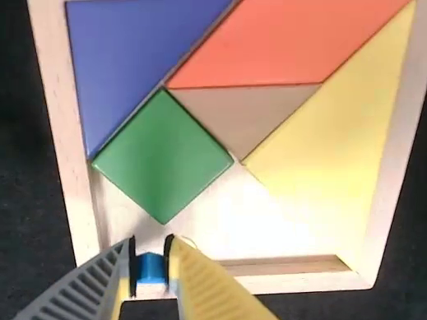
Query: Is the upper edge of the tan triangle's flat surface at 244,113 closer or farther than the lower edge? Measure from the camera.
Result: Closer
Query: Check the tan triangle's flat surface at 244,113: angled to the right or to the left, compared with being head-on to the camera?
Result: Right
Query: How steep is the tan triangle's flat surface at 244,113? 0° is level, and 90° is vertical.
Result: 1°
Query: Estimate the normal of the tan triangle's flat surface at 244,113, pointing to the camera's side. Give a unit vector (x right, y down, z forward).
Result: x=0.18, y=0.37, z=-0.91
